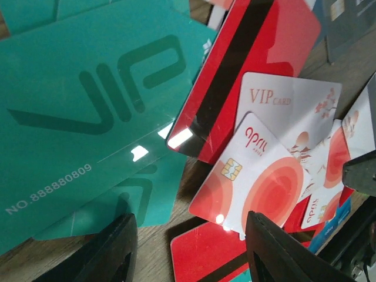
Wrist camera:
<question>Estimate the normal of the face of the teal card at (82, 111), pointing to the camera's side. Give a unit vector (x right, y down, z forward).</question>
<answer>x=0.50, y=0.33, z=-0.80</answer>
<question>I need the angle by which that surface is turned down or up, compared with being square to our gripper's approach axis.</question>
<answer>Up by 2 deg.</answer>
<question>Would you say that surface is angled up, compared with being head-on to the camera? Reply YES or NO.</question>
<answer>NO</answer>
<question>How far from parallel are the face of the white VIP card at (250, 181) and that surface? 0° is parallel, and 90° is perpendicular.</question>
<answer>2 deg.</answer>
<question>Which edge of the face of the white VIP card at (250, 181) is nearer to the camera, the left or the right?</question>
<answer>Left.</answer>
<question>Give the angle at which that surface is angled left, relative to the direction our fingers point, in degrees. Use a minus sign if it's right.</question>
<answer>-32</answer>
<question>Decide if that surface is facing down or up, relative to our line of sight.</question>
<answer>Down.</answer>
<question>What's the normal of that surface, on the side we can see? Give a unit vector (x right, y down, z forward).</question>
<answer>x=0.52, y=0.30, z=-0.80</answer>
